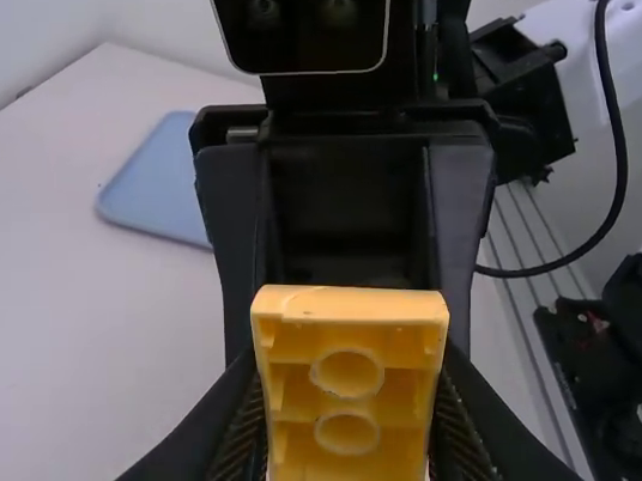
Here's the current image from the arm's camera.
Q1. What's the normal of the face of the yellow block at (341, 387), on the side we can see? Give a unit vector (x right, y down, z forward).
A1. [-0.06, 0.49, -0.87]

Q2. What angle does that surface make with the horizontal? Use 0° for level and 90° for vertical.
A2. 80°

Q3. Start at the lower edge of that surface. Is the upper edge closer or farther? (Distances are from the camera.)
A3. closer

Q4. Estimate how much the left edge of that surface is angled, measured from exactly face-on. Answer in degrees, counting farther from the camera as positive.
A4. 2

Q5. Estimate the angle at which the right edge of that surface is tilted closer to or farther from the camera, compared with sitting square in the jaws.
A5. closer to the camera by 1°

